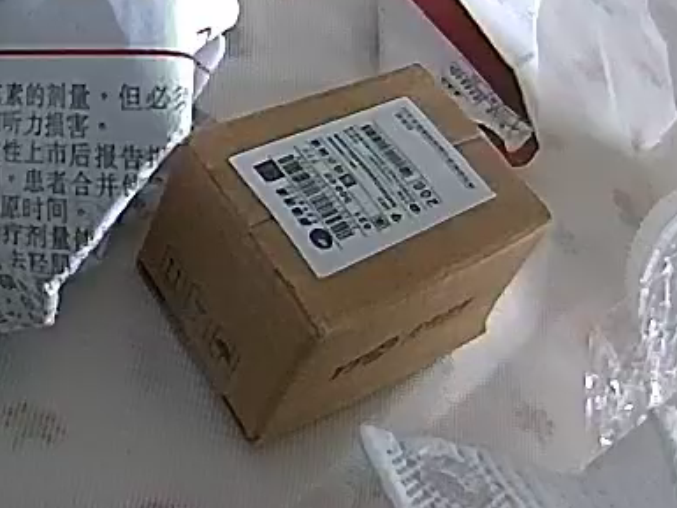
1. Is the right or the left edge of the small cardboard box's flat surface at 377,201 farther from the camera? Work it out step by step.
Normal (right, down, forward): [0.40, -0.57, -0.72]
Result: Right
